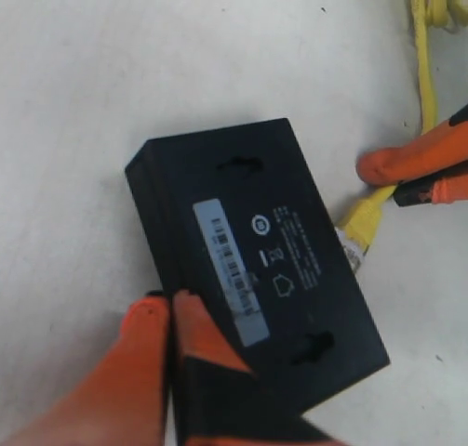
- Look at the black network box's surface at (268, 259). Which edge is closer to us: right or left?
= the left edge
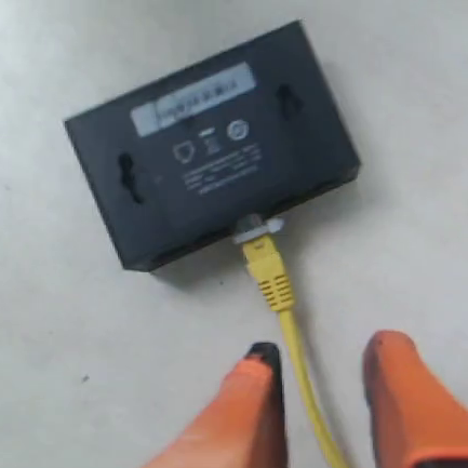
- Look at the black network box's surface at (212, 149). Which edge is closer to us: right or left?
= the right edge
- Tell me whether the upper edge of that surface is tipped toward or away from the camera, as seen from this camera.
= away from the camera
